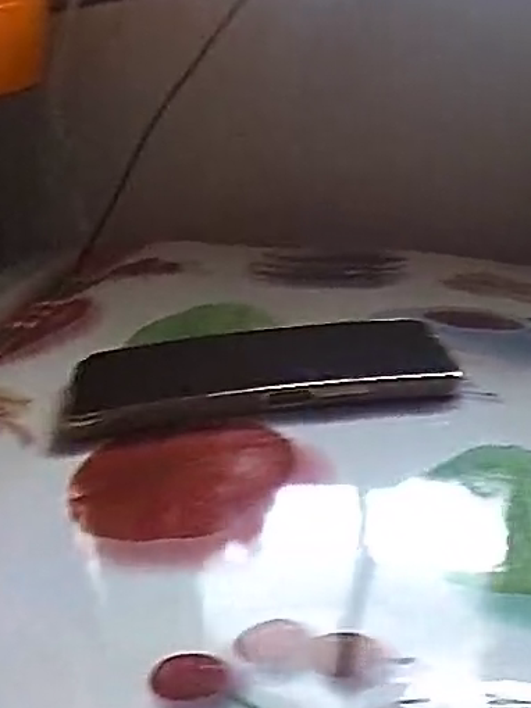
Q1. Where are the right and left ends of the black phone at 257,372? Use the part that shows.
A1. 460,351 and 58,411

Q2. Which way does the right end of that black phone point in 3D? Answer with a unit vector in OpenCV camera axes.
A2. [0.99, -0.10, 0.14]

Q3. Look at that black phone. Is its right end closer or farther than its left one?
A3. farther

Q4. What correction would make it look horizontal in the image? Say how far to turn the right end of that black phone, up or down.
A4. turn it down by 8 degrees

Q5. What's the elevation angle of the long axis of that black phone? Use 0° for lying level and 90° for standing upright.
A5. 1 degree

